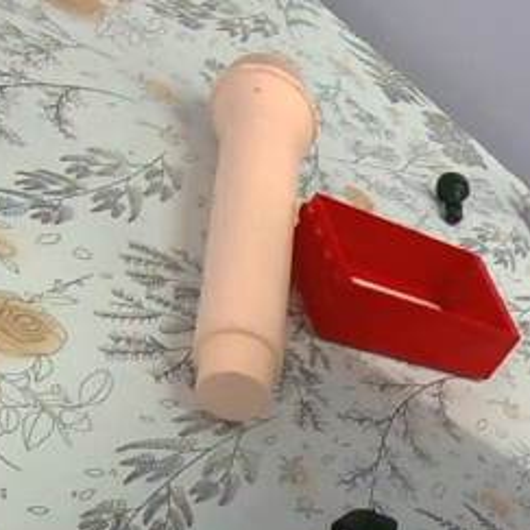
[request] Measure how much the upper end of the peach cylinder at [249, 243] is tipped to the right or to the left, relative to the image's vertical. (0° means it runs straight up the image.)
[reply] right by 6°
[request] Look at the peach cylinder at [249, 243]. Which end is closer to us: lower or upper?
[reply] lower
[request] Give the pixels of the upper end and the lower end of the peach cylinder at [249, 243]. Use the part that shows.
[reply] [270, 53] and [229, 420]
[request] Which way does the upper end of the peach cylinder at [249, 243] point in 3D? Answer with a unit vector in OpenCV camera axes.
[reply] [0.08, -0.59, 0.81]
